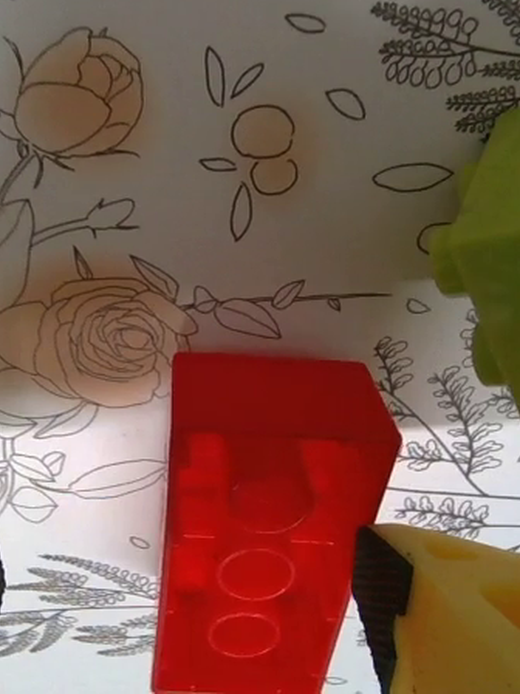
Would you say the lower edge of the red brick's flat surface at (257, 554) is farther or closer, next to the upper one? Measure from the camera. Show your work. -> Normal (right, down, forward): (0.12, 0.51, -0.85)
Result: farther
